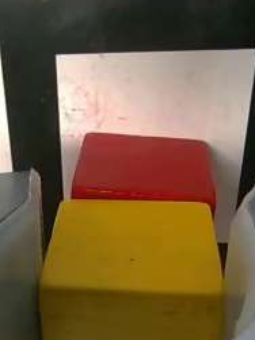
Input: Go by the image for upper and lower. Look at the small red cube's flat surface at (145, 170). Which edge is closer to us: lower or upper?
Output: Lower.
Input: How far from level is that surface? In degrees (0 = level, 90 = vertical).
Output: 88 deg.
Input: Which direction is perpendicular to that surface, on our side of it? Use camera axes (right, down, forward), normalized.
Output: (0.07, -0.89, -0.46)
